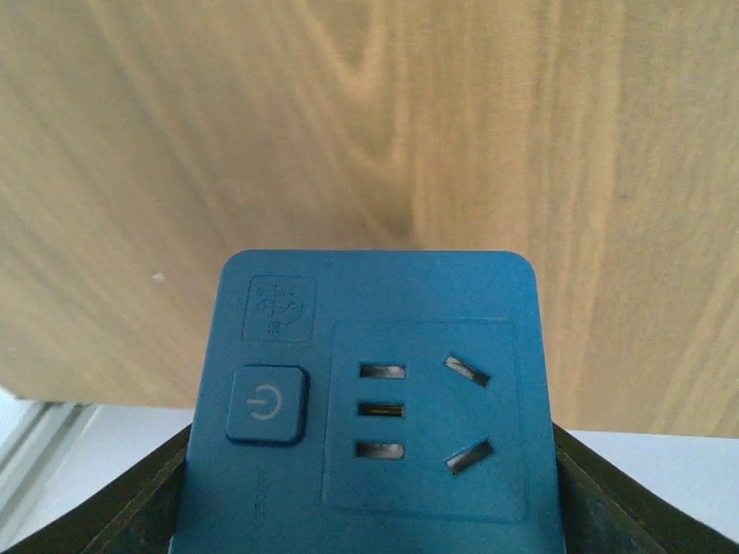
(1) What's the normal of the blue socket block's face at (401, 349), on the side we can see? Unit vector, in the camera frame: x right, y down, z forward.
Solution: [-0.07, -0.39, -0.92]
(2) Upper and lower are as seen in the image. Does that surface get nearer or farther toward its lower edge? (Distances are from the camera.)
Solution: nearer
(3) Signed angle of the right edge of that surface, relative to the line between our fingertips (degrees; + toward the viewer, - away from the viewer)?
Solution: 4
